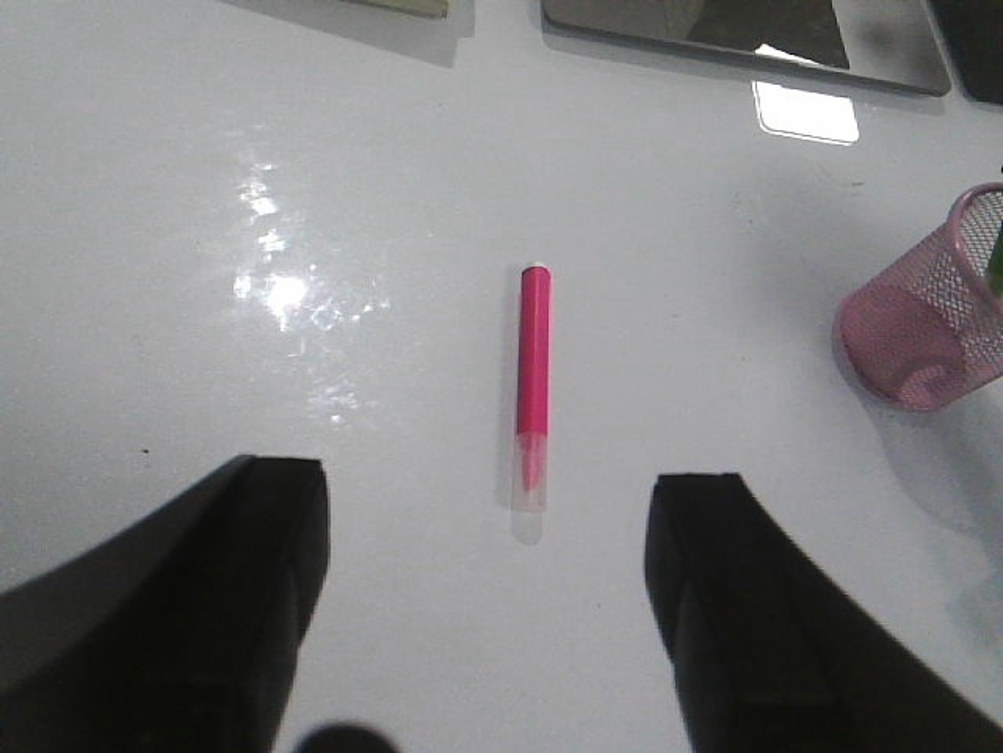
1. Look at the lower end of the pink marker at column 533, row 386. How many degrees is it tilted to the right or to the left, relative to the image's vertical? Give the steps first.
Ends: lower column 530, row 511; upper column 536, row 264
Result: Left by 1°
